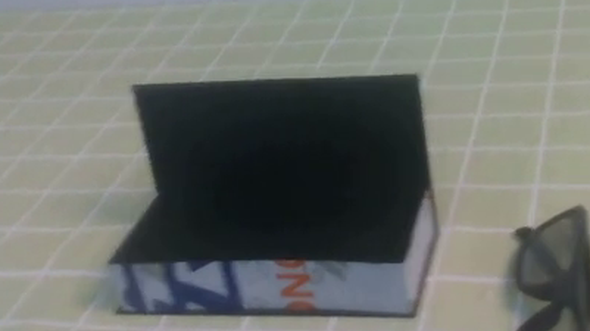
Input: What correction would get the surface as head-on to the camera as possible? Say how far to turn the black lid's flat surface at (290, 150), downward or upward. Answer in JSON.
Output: {"turn": "up", "degrees": 24}
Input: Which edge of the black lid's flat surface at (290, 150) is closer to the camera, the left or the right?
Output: The right edge.
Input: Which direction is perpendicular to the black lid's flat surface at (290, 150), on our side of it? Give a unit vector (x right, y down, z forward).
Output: [-0.28, 0.41, -0.87]
